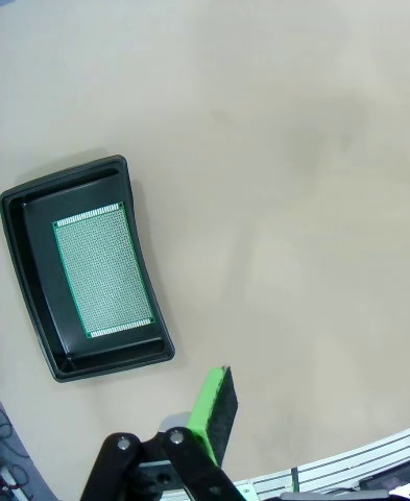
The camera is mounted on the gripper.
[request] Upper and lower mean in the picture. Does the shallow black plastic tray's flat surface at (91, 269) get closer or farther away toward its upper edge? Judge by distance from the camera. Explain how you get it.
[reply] Normal (right, down, forward): (0.00, 0.17, -0.99)
Result: closer
